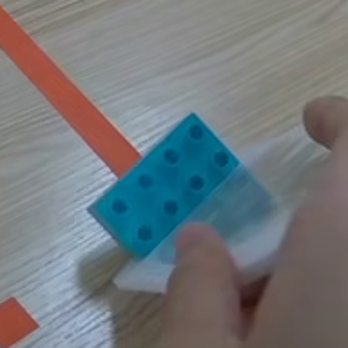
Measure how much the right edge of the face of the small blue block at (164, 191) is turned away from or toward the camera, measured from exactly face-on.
Away from the camera by 21 degrees.
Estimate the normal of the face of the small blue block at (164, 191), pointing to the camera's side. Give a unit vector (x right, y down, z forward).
(0.36, -0.22, -0.91)
